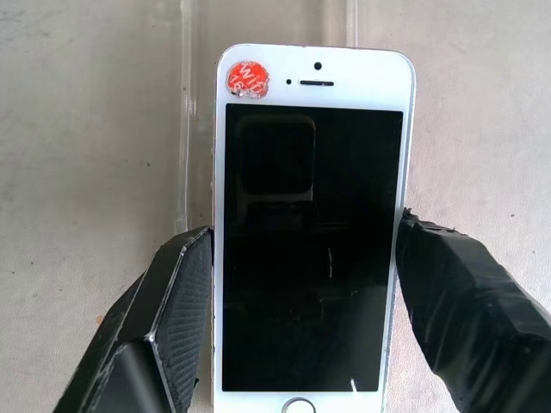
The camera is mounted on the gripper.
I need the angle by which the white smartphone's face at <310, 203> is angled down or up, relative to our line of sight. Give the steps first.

Normal (right, down, forward): (0.03, 0.06, -1.00)
Result: 3° down

